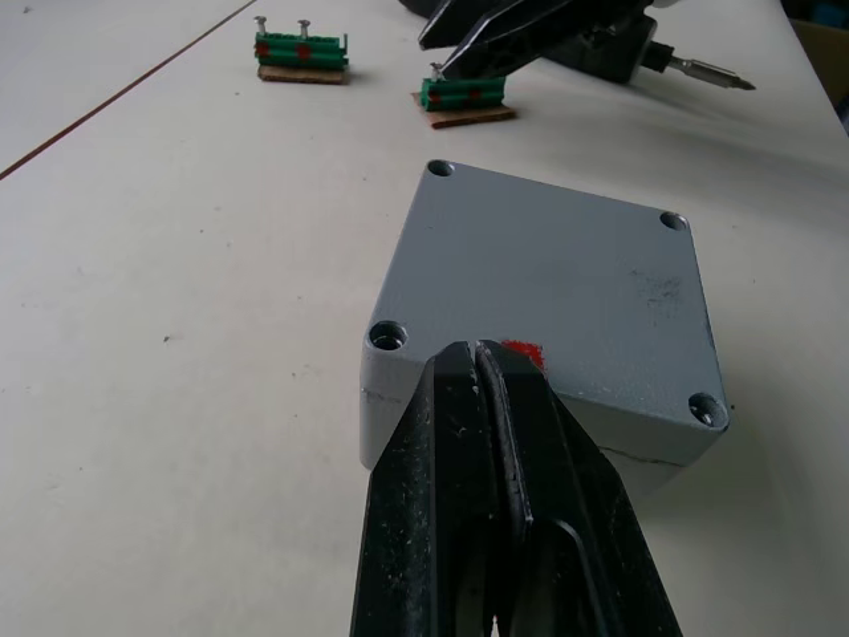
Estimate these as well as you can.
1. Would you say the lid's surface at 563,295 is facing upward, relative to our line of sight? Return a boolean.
true
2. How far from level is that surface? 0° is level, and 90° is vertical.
2°
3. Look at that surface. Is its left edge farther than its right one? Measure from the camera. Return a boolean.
false
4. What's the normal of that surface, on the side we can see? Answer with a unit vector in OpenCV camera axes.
x=0.11, y=-0.65, z=-0.75
